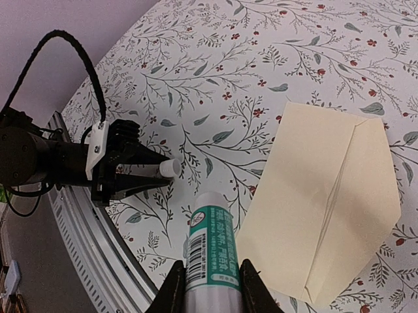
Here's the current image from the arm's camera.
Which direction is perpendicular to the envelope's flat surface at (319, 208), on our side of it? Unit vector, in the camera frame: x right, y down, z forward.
[-0.40, -0.35, -0.85]
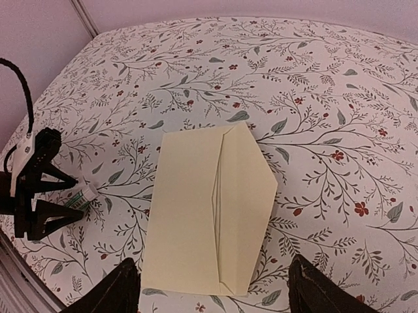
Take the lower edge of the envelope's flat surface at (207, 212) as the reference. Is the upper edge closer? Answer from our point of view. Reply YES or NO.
NO
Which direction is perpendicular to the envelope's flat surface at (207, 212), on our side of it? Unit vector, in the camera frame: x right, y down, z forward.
[-0.22, -0.51, -0.83]
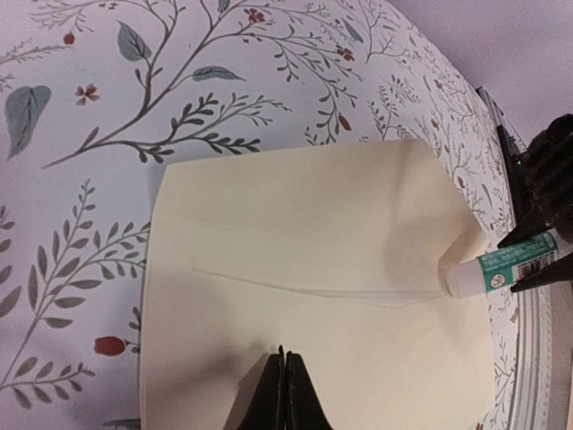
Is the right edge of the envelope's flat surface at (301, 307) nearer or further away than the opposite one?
Further away.
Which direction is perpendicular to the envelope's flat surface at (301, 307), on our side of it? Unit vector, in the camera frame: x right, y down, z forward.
[0.49, -0.33, -0.81]
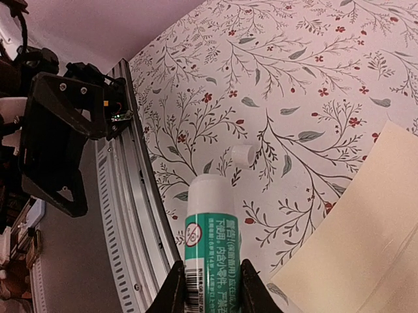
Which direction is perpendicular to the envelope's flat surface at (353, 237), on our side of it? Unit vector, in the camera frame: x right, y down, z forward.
[-0.48, -0.38, -0.79]
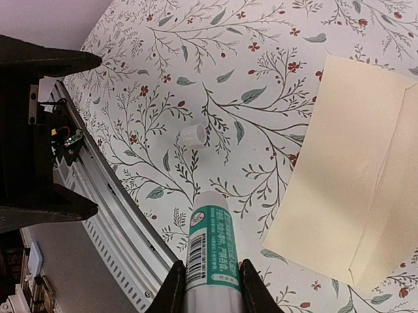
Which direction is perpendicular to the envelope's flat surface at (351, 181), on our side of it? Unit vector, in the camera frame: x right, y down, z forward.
[-0.46, -0.13, -0.88]
